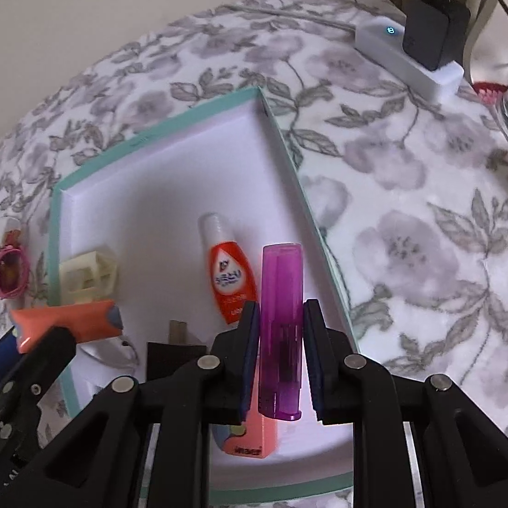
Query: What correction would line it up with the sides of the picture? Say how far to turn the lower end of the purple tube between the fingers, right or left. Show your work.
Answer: Ends: lower (276, 421); upper (284, 243)
Result: turn it right by 3°
